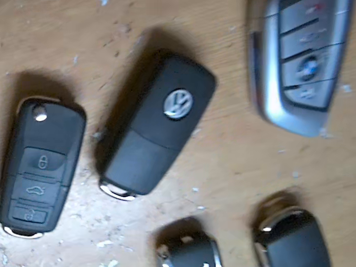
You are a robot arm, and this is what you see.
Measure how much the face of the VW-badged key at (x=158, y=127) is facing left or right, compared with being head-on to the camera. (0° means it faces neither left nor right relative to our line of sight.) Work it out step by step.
Normal (right, down, forward): (0.47, 0.34, -0.81)
Result: 27° right

